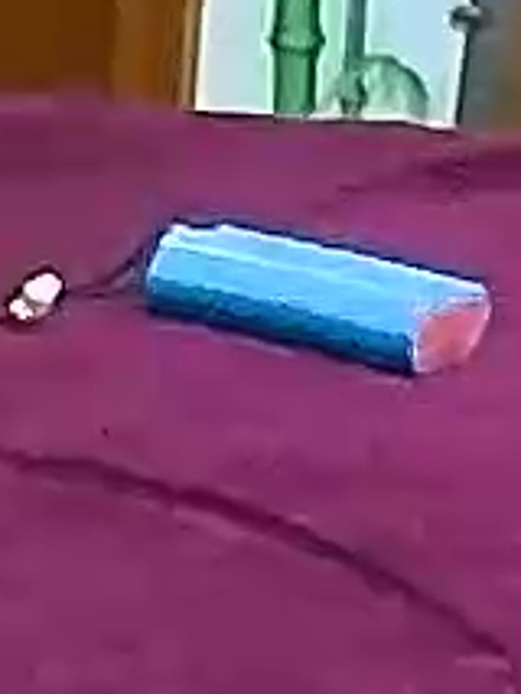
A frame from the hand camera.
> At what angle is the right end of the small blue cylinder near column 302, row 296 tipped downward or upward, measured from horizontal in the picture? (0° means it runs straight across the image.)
downward by 13 degrees
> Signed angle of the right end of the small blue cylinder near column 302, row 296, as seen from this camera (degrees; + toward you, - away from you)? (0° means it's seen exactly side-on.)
26
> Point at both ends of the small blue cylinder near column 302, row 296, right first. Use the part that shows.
column 482, row 340 and column 121, row 260
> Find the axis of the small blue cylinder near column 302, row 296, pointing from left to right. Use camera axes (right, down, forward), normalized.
x=0.87, y=0.22, z=-0.44
